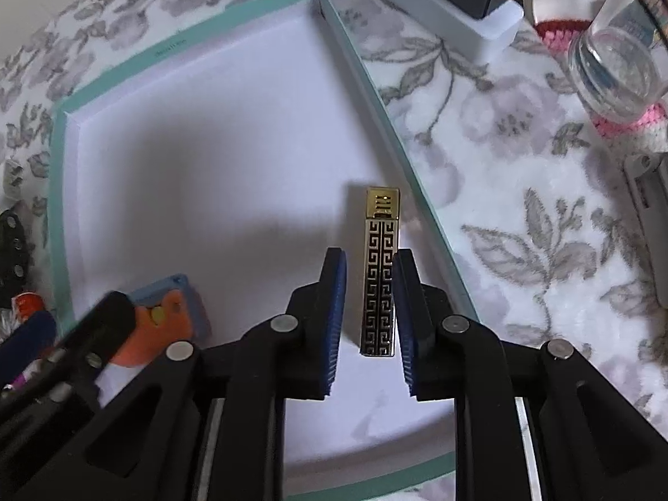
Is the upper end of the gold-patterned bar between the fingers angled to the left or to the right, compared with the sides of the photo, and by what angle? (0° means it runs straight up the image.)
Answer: 2° to the right
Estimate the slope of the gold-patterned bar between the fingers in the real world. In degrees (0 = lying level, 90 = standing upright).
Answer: 1°
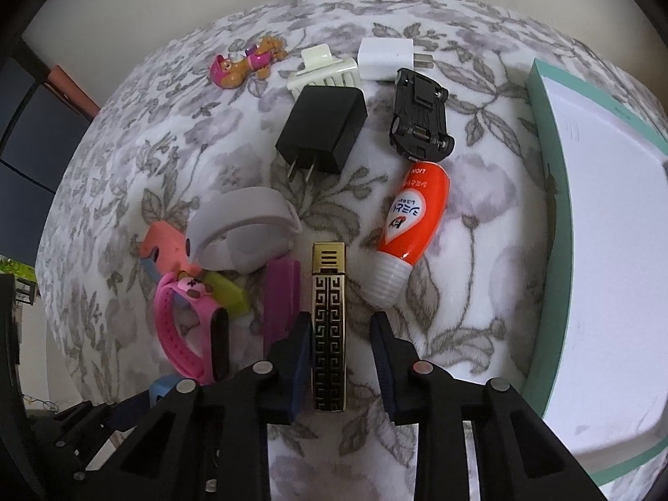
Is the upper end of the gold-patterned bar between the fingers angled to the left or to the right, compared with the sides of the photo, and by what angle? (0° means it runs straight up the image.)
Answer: 0°
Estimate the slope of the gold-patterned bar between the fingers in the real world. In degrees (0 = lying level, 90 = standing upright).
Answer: 3°
